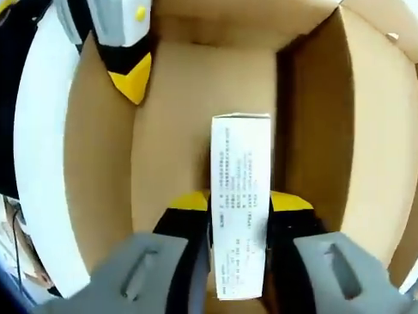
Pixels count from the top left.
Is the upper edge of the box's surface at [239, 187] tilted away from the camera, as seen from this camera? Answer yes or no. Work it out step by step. Normal (right, down, forward): (-0.10, 0.07, -0.99)
Result: no
